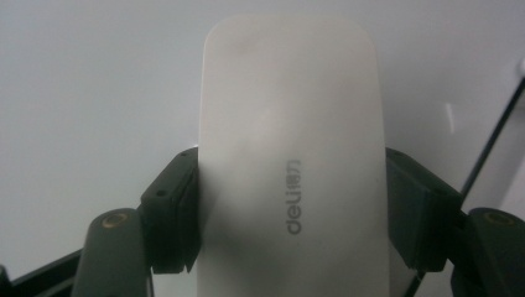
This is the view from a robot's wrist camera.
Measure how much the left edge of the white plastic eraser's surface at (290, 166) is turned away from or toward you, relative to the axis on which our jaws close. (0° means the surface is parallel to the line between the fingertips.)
0 deg.

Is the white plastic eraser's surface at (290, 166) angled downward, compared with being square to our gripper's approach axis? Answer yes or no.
No.

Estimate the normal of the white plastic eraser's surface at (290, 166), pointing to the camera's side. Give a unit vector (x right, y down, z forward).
(0.00, -0.15, -0.99)

